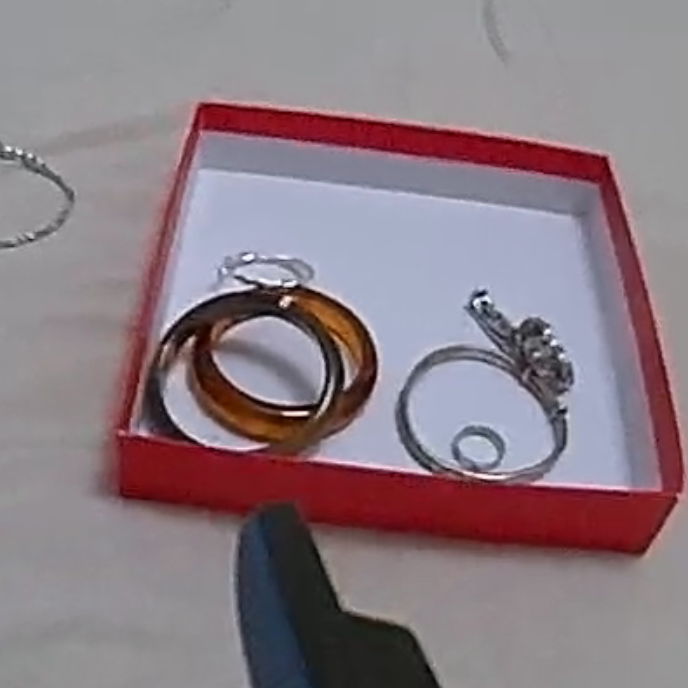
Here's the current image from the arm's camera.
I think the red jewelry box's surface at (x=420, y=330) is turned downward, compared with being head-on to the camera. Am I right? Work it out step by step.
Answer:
Normal (right, down, forward): (0.15, -0.68, -0.72)
Result: No.
